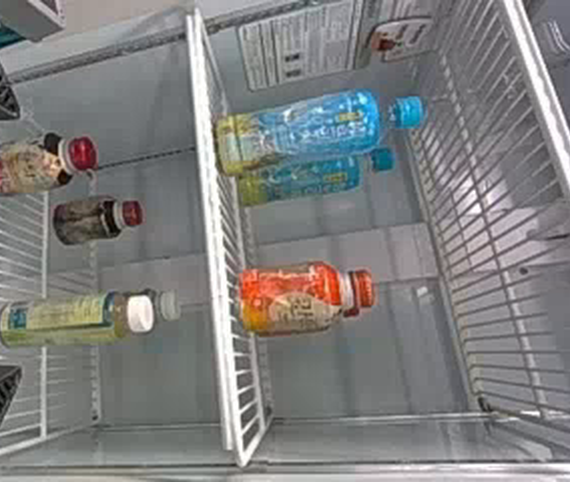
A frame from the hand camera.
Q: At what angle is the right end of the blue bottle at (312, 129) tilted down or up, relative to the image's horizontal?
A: Up by 9 deg.
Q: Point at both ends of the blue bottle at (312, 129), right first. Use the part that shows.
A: (421, 112) and (216, 144)
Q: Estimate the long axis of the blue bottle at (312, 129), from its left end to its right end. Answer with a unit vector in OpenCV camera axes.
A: (0.99, -0.11, 0.03)
